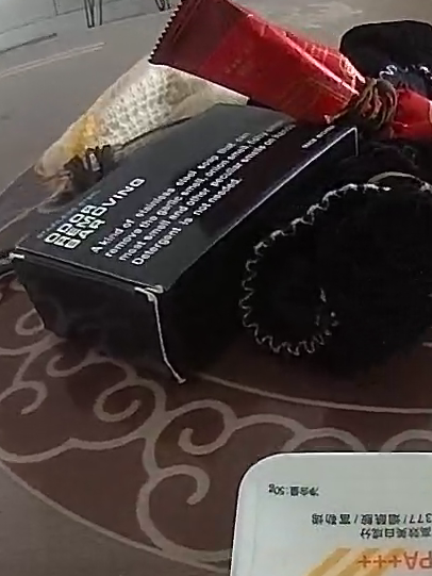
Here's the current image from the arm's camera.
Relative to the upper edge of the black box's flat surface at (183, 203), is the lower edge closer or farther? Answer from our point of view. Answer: Closer
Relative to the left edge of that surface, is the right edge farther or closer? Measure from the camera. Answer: Closer
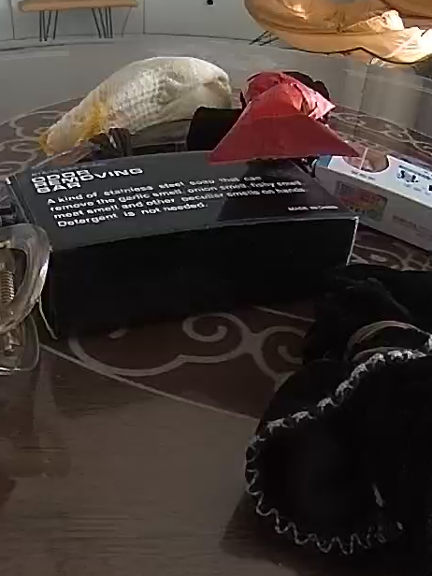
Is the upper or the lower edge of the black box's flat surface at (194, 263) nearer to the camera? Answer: The upper edge
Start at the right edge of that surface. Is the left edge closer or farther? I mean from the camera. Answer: Closer
